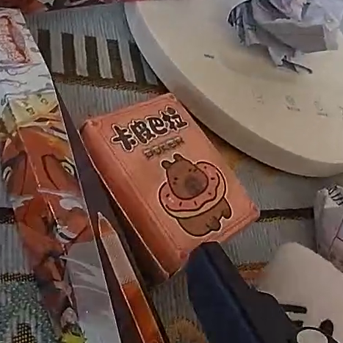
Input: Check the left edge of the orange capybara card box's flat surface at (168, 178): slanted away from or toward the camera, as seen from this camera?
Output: Toward
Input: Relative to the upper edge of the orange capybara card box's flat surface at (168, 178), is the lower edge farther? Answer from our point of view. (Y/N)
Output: N
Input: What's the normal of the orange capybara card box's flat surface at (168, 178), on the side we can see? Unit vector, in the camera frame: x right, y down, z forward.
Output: (0.43, -0.50, -0.75)
